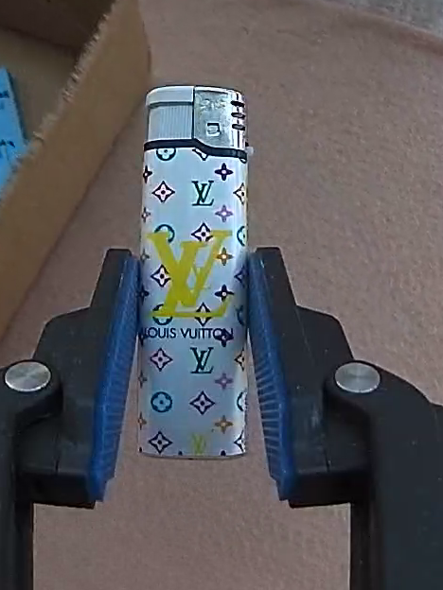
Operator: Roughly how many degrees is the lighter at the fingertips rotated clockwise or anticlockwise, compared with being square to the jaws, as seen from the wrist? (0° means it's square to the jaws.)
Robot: Clockwise by 1 degree.
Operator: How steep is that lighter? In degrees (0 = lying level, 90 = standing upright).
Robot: 12 degrees.
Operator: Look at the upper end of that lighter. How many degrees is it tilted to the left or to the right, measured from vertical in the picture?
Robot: Right by 1 degree.
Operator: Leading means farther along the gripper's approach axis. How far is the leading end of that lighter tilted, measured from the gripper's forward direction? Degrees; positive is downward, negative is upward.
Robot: -57
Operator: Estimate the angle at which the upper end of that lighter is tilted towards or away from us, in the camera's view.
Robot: Away by 4 degrees.
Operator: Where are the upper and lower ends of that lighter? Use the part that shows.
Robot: (196, 86) and (188, 457)
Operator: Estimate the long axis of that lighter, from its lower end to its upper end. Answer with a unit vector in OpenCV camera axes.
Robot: x=0.01, y=-1.00, z=0.02
